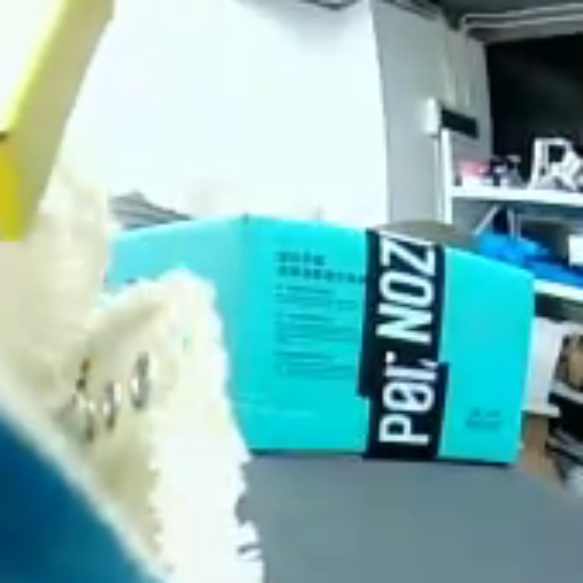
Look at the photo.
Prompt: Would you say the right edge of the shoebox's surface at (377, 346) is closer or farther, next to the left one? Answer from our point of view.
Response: Farther

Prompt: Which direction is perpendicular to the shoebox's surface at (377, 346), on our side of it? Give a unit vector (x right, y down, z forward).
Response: (0.44, 0.06, -0.90)

